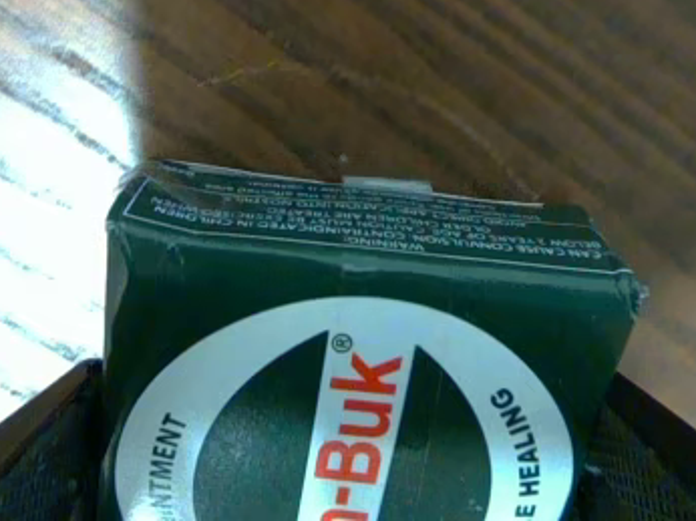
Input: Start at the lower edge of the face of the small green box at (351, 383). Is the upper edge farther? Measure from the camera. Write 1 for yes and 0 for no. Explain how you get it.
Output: Normal (right, down, forward): x=0.05, y=0.43, z=-0.90
Result: 0
